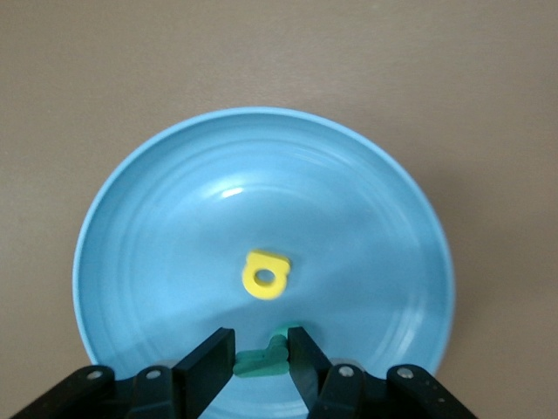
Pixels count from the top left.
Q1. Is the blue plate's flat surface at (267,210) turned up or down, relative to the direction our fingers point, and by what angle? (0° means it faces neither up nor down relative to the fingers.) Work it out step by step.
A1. Normal (right, down, forward): x=-0.06, y=0.14, z=-0.99
Fingers: x=0.01, y=-0.08, z=1.00
Result: 3 deg down

